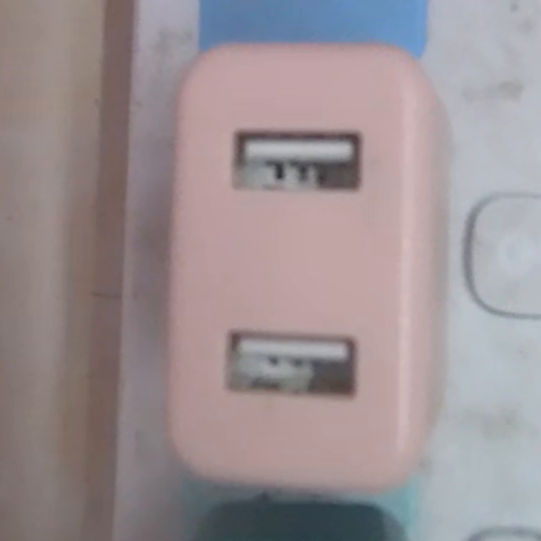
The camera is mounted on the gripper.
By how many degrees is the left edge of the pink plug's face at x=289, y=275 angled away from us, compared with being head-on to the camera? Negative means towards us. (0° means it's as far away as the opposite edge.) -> 10
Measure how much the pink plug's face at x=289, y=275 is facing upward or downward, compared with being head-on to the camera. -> 2° down
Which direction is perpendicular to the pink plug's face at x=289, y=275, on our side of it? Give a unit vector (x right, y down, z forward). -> [-0.19, 0.02, -0.98]
